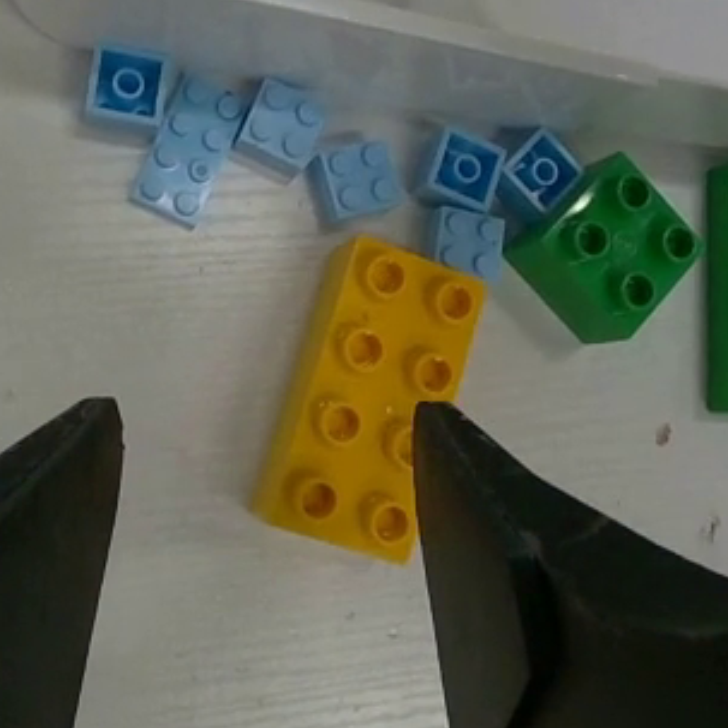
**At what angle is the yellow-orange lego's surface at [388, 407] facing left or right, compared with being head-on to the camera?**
Right by 19 deg.

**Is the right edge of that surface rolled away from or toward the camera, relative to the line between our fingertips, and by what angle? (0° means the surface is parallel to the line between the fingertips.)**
Away from the camera by 15 deg.

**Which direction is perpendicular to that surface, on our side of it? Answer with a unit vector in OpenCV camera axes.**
x=0.31, y=-0.06, z=-0.95

